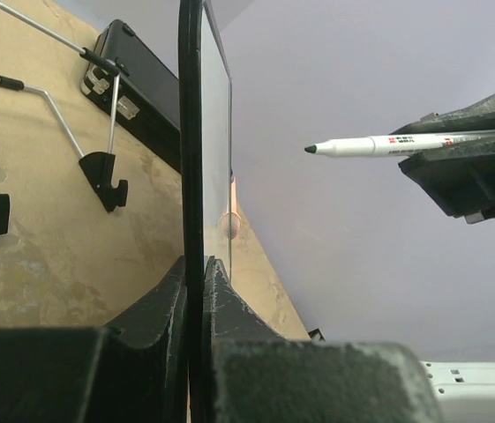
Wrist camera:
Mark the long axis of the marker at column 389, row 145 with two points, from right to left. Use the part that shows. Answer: column 494, row 136 and column 304, row 152
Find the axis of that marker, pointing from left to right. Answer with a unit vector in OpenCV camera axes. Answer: [0.91, -0.13, 0.39]
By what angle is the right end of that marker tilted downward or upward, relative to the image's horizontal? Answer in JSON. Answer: {"direction": "up", "degrees": 5}
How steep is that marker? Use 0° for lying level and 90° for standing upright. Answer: 43°
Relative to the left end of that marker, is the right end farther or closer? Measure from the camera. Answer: farther
